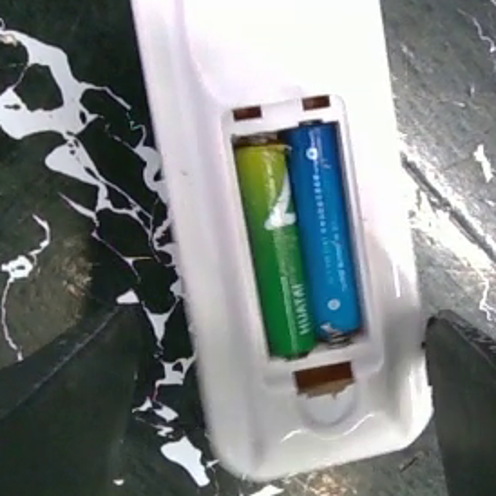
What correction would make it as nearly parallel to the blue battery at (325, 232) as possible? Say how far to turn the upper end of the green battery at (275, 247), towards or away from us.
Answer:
turn it 1° towards us
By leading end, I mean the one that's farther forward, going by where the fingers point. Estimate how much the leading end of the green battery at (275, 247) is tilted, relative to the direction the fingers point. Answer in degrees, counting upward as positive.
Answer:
51
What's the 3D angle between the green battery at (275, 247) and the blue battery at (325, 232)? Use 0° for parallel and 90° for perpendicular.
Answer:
2°
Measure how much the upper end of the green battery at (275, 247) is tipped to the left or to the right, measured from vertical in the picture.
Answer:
9° to the left
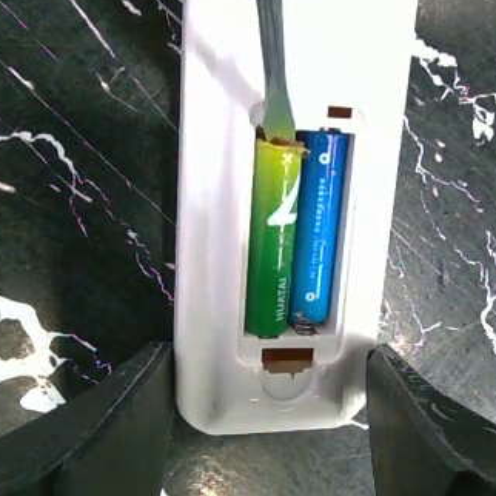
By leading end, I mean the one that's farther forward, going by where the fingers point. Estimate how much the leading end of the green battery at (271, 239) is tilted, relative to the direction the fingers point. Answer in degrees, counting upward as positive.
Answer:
56
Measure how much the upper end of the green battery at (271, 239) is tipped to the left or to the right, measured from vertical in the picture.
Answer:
5° to the right
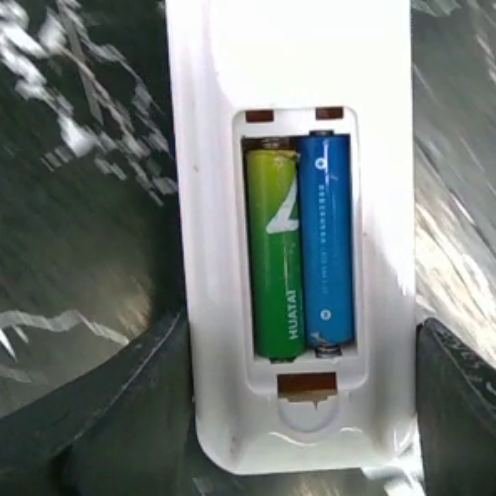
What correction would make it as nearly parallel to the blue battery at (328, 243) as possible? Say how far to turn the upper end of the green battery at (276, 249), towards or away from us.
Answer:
0°
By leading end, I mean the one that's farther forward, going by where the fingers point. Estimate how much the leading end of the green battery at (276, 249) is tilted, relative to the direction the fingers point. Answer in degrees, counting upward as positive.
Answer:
49
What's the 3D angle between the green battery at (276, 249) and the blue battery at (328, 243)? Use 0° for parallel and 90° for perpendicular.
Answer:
1°
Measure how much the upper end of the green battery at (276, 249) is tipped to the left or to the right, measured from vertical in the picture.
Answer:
3° to the left
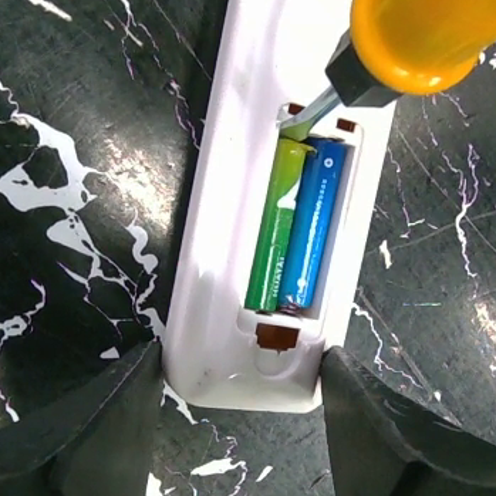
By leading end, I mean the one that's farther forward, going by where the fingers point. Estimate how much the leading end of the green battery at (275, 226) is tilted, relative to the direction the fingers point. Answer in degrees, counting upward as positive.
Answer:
51
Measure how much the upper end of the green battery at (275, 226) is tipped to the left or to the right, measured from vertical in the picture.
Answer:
12° to the right
